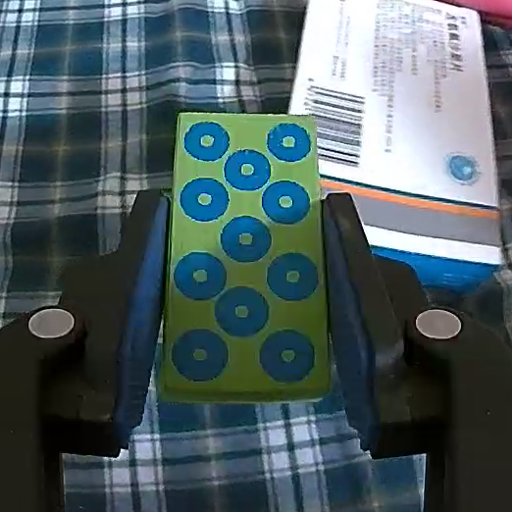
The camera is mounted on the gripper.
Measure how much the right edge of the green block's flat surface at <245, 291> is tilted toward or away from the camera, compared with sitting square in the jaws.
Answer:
0°.
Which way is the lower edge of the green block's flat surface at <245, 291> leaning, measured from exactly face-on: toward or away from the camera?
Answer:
Toward.
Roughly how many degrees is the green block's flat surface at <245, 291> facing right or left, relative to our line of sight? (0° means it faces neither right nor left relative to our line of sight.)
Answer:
1° right.
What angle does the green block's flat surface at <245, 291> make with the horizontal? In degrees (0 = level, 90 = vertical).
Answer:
7°.
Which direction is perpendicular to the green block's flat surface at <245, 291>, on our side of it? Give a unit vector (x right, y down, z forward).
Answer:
x=0.04, y=-0.30, z=-0.95
